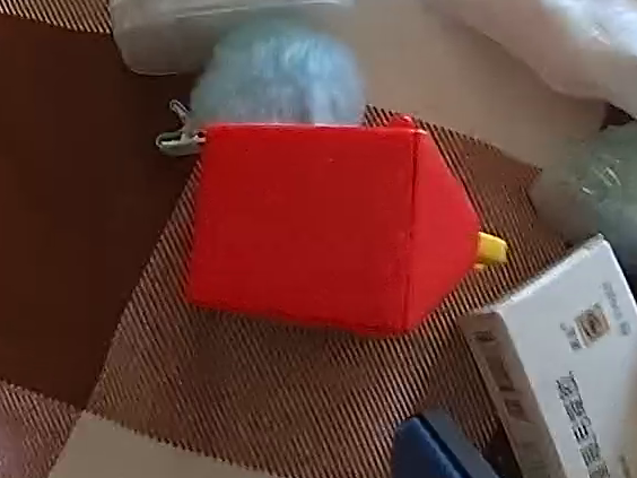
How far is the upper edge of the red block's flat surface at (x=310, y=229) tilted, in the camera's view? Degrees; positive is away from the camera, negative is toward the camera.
6
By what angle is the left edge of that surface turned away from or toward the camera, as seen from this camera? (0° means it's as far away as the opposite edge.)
2 degrees away.
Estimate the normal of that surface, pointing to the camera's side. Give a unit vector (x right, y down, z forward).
[-0.03, -0.09, -1.00]
